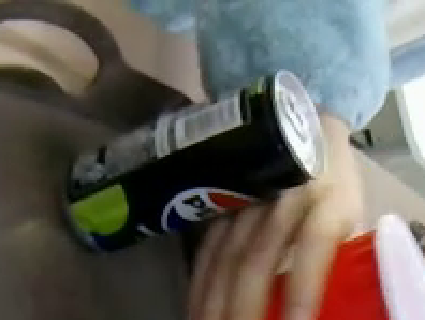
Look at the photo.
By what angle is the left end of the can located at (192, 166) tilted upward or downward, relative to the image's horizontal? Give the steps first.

Ends: left (68, 221); right (319, 118)
Result: down by 22 deg

